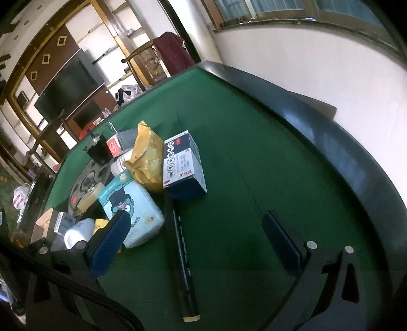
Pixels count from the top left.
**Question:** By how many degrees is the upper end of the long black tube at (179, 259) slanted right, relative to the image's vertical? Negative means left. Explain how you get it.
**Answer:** Ends: upper (168, 194); lower (192, 321)
Result: -11

